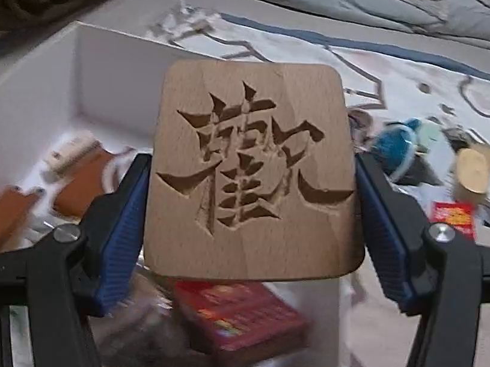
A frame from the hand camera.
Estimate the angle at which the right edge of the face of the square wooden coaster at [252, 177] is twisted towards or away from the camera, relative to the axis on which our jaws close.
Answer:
2° away.
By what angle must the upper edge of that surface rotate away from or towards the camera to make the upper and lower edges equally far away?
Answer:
Turn it 19° towards the camera.
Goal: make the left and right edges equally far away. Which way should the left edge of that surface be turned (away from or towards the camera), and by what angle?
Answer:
Turn it 4° away from the camera.
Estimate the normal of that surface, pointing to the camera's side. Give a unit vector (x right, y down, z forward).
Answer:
[0.04, -0.31, -0.95]
